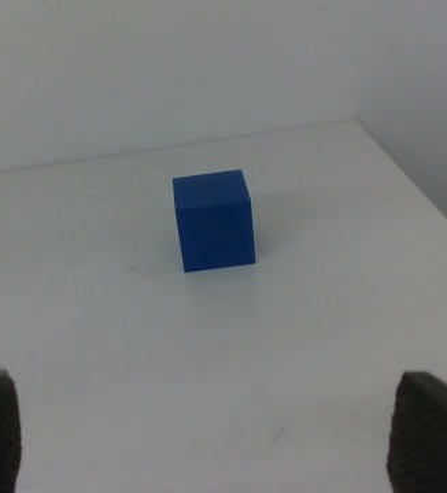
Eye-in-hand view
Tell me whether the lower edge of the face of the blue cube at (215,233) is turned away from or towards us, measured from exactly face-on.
away
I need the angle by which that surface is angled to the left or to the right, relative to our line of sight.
8 degrees right
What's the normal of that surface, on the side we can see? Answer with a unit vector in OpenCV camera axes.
(0.12, 0.58, -0.81)
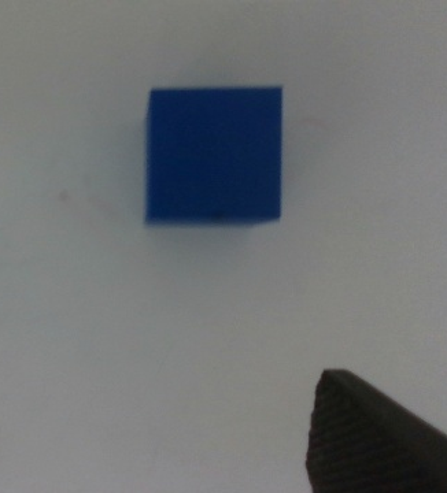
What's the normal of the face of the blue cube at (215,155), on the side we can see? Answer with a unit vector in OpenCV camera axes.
(0.14, -0.04, -0.99)
